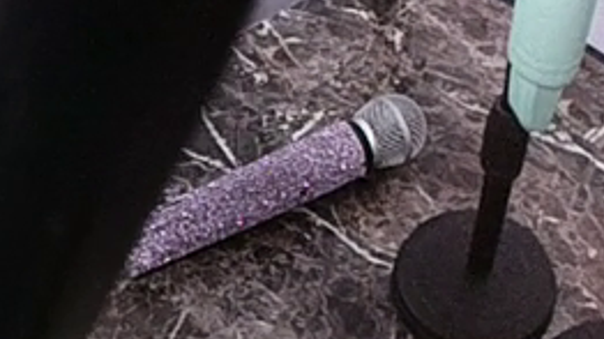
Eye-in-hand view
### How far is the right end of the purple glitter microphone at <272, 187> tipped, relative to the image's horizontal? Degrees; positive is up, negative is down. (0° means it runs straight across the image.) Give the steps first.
Ends: right <422, 114>; left <120, 258>
Result: 25

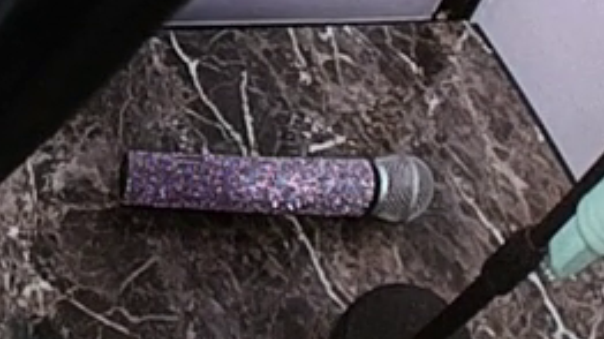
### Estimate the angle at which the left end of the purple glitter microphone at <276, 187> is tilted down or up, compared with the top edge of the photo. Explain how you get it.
Ends: left <119, 178>; right <432, 190>
Result: up by 2°

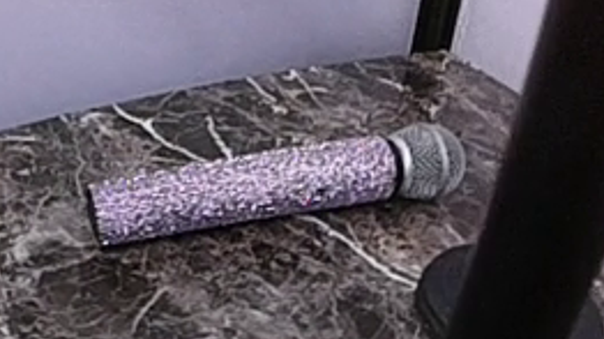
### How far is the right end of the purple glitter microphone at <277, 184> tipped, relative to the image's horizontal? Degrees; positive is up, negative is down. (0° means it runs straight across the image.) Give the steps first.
Ends: right <464, 156>; left <91, 220>
Result: 10

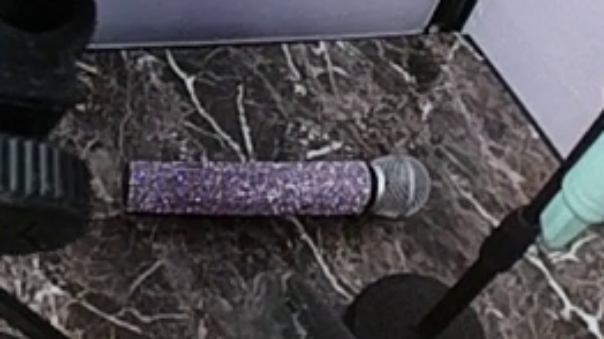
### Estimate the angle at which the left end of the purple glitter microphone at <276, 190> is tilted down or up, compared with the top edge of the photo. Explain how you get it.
Ends: left <123, 187>; right <430, 187>
Result: 0°

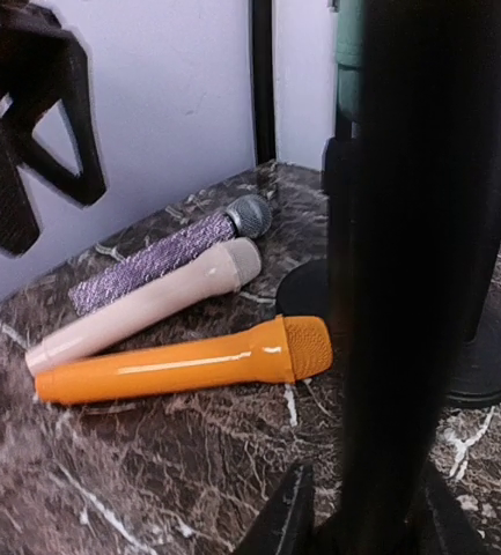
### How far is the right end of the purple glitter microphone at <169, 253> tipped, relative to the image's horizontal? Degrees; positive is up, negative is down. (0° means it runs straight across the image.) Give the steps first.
Ends: right <267, 203>; left <74, 307>
Result: 28

